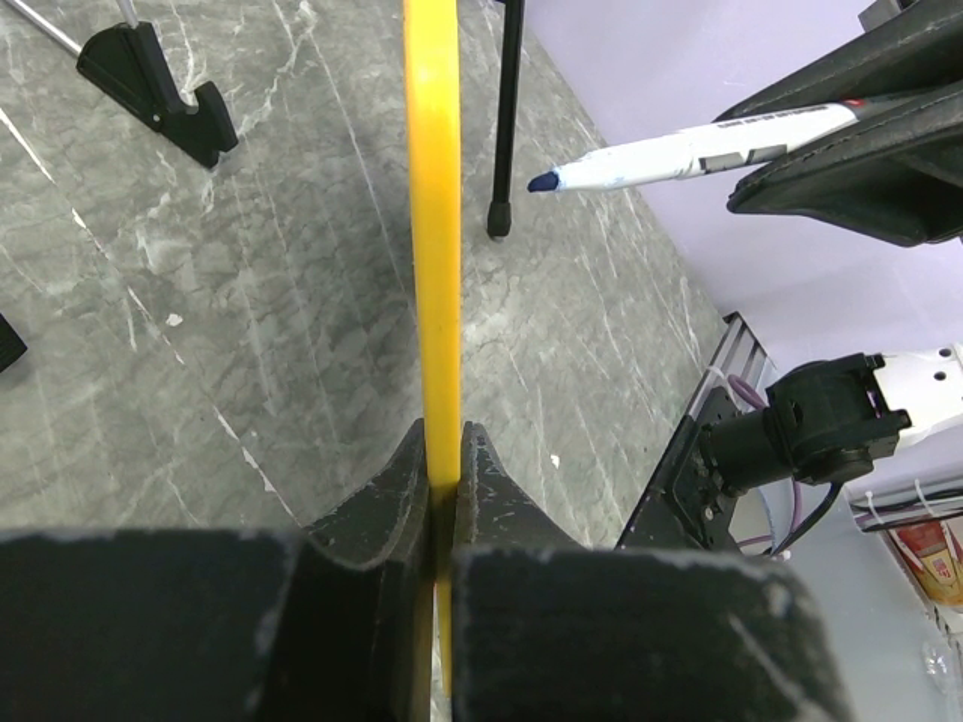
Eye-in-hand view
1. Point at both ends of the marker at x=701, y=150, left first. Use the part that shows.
x=528, y=189 and x=918, y=100
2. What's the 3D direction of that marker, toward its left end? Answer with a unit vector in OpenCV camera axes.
(-0.91, 0.29, -0.28)
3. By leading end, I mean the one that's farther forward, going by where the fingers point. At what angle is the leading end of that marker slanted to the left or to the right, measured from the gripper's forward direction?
65 degrees right
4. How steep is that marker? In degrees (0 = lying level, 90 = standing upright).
32 degrees
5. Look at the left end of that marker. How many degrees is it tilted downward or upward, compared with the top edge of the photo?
13 degrees down
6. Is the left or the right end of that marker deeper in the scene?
right
